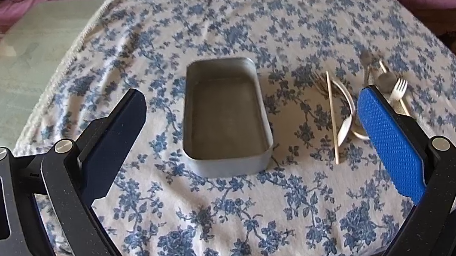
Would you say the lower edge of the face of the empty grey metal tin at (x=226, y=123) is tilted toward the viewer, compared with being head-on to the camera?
yes
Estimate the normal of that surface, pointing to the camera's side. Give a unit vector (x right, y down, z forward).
x=-0.06, y=-0.58, z=-0.82
